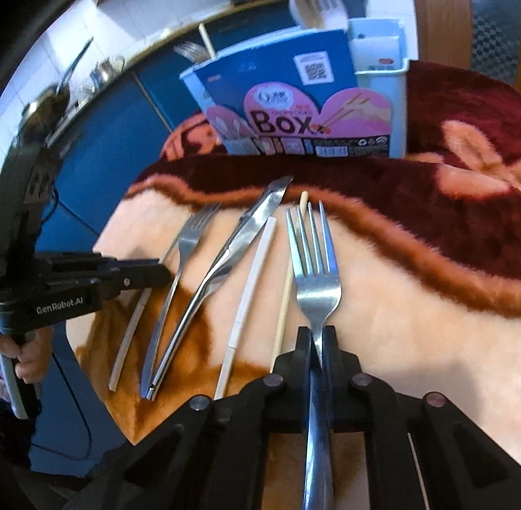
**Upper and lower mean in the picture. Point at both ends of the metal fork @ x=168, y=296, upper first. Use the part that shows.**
x=210, y=199 and x=143, y=397

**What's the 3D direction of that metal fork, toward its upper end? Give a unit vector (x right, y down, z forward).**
[0.31, -0.89, 0.33]

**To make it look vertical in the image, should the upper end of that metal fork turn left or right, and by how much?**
turn it 18 degrees left

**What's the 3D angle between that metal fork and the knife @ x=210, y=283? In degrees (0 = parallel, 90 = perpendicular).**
16 degrees

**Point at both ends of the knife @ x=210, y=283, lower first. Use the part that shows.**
x=146, y=399 and x=290, y=175

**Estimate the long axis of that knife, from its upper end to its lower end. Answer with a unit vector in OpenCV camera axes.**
[-0.55, 0.80, -0.23]

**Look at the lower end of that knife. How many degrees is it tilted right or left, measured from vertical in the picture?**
33 degrees left

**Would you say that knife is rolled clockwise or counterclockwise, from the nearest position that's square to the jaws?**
clockwise

